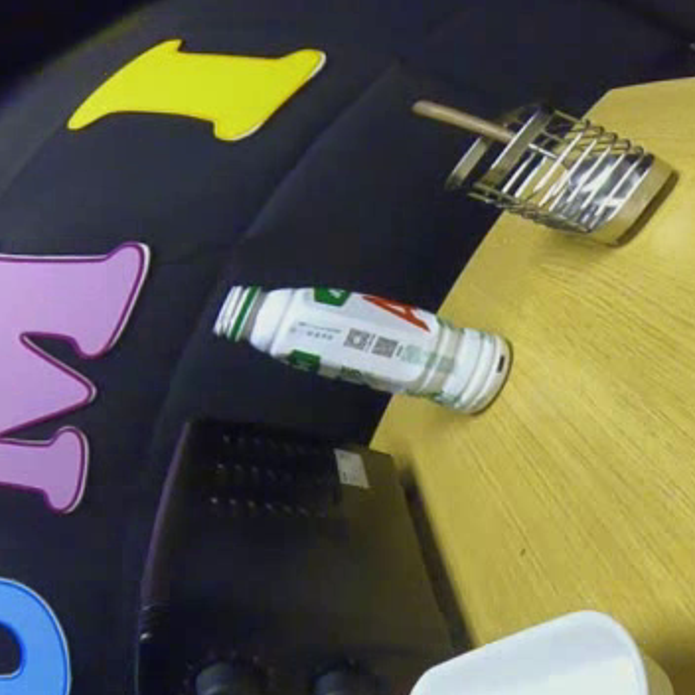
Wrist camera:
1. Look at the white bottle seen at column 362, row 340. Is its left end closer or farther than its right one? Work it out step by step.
Ends: left column 220, row 307; right column 504, row 383
Axis, right to left (right, down, forward): [-0.94, -0.33, -0.12]
Result: closer
